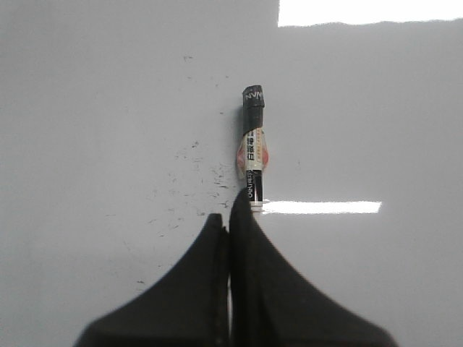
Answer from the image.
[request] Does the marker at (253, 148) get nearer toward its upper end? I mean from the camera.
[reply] No.
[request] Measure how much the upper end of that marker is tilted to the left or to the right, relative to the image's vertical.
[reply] 0°.
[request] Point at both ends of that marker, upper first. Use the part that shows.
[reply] (253, 85) and (253, 211)
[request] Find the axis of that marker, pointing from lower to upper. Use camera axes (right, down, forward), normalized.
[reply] (0.01, -0.99, 0.11)
